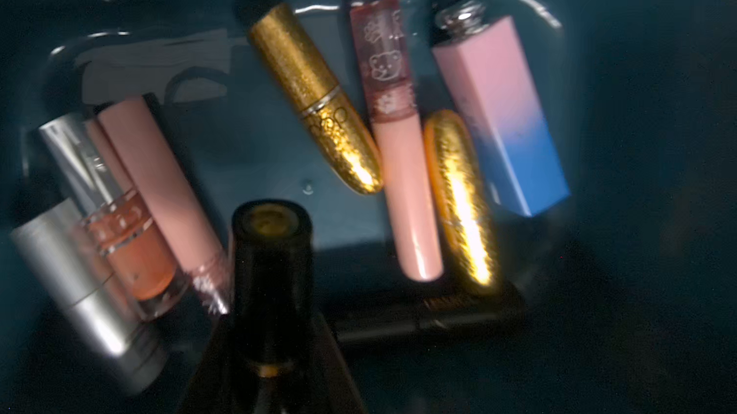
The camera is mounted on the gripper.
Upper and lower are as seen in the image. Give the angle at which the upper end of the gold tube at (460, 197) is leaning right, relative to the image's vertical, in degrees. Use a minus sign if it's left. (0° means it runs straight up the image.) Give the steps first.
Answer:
Ends: upper (442, 110); lower (480, 295)
Result: -12
